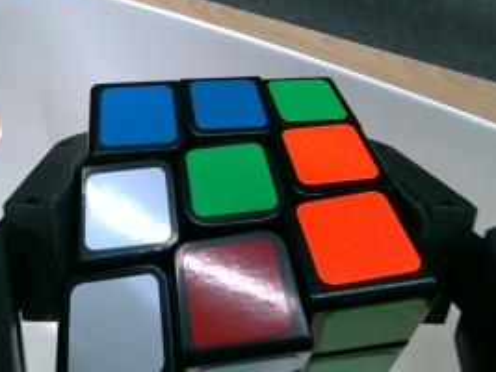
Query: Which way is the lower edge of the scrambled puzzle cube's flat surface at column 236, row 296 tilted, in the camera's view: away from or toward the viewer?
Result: Toward.
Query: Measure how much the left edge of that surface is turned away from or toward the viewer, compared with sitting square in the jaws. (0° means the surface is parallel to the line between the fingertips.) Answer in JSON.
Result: {"direction": "away", "degrees": 2}
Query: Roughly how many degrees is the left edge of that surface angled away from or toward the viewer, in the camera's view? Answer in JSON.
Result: {"direction": "toward", "degrees": 4}
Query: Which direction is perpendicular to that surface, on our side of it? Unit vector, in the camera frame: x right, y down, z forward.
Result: x=0.08, y=-0.56, z=-0.83
